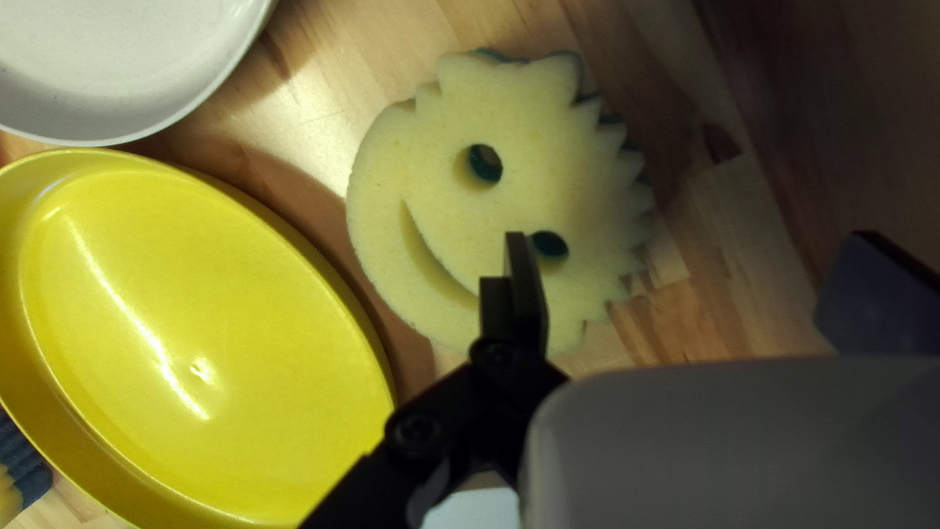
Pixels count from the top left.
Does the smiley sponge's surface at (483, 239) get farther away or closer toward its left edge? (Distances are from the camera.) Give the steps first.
Normal (right, down, forward): [-0.23, 0.39, -0.89]
Result: farther away

